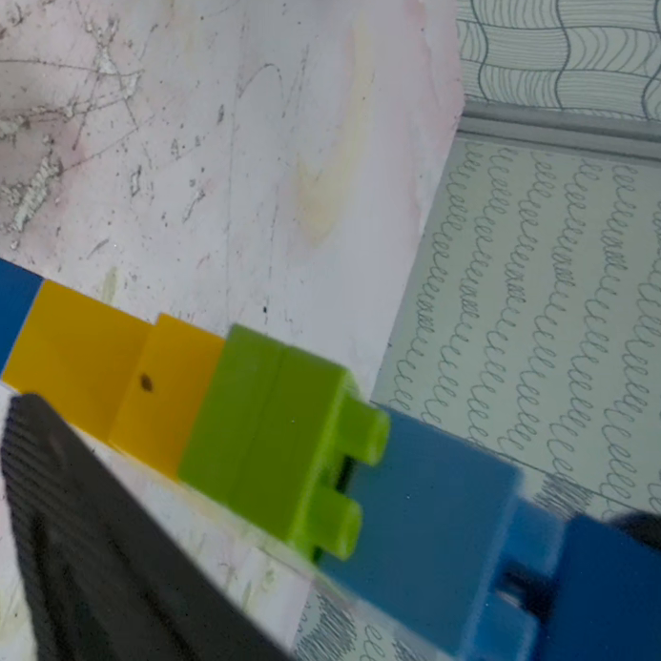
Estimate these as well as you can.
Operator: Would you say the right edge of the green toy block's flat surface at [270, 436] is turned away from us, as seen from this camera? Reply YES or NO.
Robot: NO
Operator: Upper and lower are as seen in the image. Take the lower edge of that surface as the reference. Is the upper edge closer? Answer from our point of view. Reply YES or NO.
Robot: NO
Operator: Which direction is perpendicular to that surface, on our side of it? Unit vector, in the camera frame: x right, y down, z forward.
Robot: (-0.23, -0.32, -0.92)
